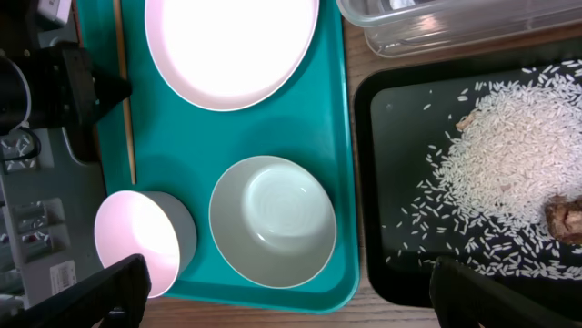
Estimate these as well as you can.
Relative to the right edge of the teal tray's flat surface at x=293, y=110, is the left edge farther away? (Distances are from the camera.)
Yep.
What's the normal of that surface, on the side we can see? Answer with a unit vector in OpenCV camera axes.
x=-0.33, y=0.12, z=-0.94
